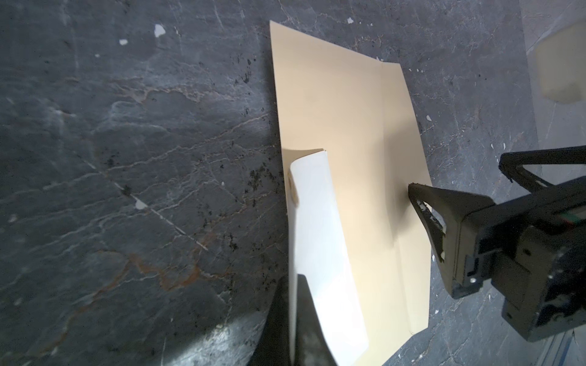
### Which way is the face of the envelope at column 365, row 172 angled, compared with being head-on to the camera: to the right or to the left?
To the right.

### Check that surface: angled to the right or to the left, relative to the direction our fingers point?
To the right.

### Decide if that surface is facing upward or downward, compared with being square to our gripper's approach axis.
Upward.

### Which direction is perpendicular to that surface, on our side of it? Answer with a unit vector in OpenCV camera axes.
[0.49, -0.04, -0.87]

